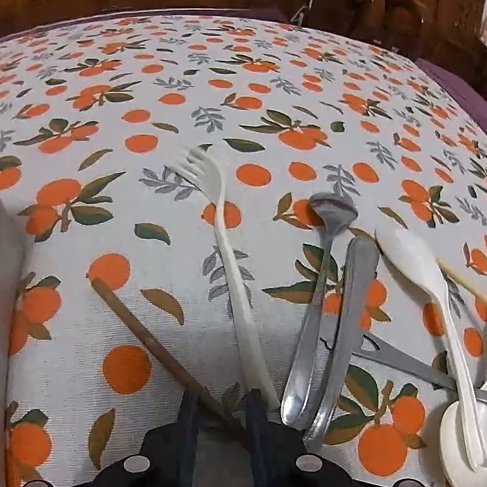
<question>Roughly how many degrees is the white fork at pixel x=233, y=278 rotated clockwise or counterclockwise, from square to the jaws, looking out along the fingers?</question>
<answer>CCW by 13°</answer>
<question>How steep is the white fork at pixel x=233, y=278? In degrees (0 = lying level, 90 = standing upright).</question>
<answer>0°</answer>
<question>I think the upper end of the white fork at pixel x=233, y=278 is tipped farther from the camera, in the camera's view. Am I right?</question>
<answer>Yes</answer>
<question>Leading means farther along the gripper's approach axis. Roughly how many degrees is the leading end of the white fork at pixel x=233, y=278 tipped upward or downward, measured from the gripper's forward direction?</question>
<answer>Up by 51°</answer>
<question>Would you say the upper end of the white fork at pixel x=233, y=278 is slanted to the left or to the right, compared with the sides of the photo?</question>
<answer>Left</answer>
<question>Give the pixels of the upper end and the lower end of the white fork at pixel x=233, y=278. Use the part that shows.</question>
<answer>x=201, y=146 and x=263, y=412</answer>
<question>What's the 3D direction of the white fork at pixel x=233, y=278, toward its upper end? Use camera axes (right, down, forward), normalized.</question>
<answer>(-0.21, -0.79, 0.57)</answer>
